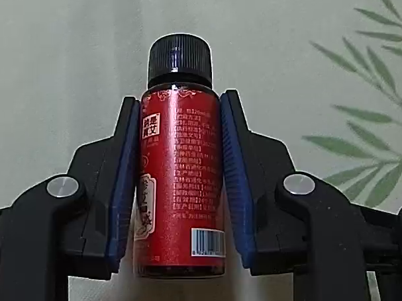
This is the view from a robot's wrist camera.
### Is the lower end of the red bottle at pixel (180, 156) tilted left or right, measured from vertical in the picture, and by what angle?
Left by 1 degree

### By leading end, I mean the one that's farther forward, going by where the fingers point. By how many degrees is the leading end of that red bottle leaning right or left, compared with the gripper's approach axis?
Right by 1 degree

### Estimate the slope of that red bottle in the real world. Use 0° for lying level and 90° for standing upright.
1 degree

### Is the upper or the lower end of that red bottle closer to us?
The lower end

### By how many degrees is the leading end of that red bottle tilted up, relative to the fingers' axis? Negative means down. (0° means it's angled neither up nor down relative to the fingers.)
35

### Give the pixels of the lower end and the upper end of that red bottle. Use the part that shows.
(178, 277) and (182, 34)

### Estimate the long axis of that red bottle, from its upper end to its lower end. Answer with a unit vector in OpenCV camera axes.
[0.01, 0.94, -0.33]

